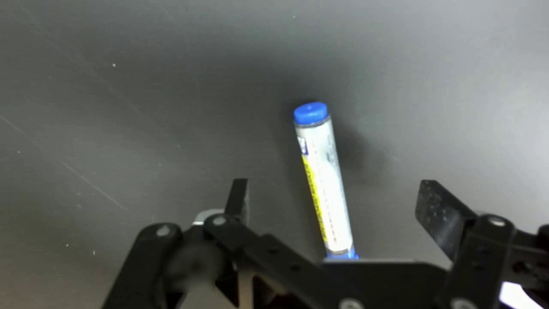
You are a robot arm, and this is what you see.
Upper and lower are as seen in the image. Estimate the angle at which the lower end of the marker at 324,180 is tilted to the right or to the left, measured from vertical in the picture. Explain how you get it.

Ends: lower 342,261; upper 308,103
Result: 12° to the right

